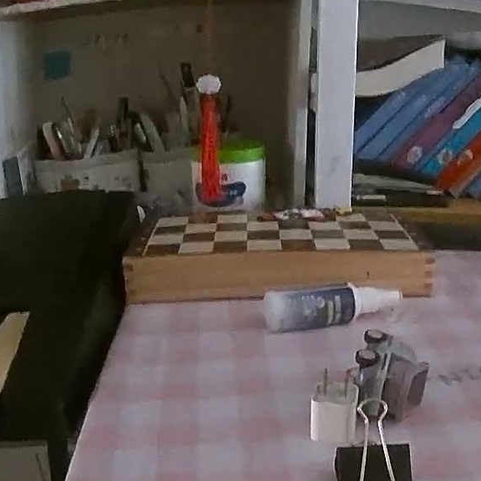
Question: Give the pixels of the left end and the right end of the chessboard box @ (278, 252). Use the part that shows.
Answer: (123, 264) and (433, 248)

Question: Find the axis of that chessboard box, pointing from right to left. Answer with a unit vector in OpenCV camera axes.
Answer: [-1.00, 0.05, 0.02]

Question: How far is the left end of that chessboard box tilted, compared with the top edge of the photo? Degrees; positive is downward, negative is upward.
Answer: 3

